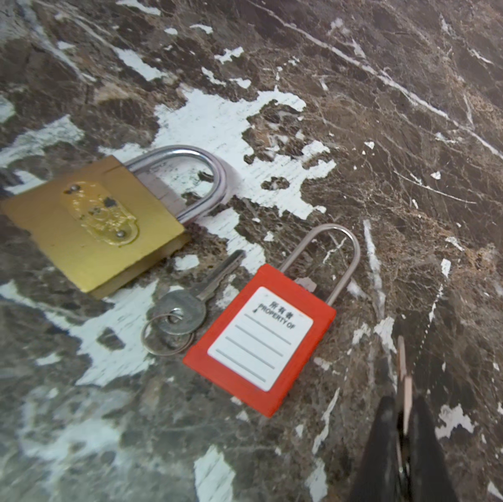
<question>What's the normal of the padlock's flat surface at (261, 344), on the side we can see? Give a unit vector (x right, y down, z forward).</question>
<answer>(-0.09, -0.41, -0.91)</answer>
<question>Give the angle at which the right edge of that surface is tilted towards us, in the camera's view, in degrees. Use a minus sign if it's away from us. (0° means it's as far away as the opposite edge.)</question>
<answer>4</answer>
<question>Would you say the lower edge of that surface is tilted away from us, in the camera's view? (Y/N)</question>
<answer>N</answer>
